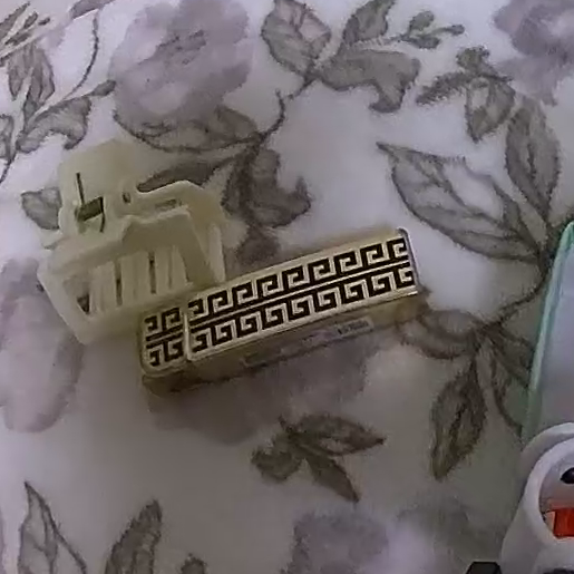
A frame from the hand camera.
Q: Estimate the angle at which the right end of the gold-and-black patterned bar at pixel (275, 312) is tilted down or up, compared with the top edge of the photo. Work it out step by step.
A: Ends: right (415, 265); left (139, 365)
Result: Up by 20°
